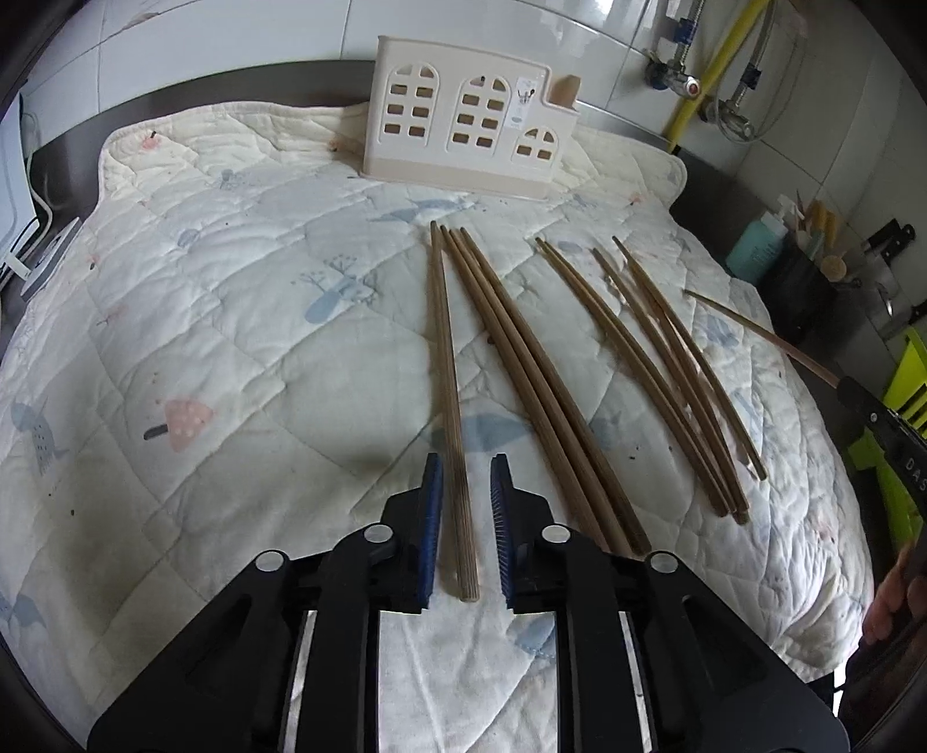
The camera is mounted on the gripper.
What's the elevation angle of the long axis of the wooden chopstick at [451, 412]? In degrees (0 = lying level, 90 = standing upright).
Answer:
1 degree.
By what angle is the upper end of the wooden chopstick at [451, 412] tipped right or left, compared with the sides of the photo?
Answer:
Left by 6 degrees.
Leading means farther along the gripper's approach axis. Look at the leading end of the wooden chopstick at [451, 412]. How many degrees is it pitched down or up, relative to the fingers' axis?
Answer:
Up by 39 degrees.
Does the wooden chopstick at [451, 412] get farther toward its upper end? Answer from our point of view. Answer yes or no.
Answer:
Yes.
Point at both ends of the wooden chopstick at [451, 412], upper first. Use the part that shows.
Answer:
[434, 221] and [471, 601]
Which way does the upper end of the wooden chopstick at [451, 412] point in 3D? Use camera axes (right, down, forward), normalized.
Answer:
(-0.10, -0.81, 0.57)
